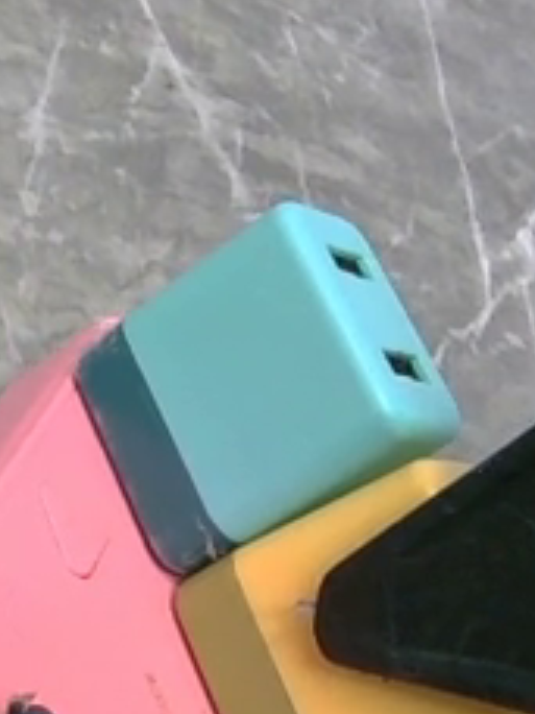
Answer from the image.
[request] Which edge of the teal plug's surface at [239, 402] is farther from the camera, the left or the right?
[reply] the left edge
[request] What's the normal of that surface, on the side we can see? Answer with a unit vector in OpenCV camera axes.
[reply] [-0.43, -0.05, -0.90]
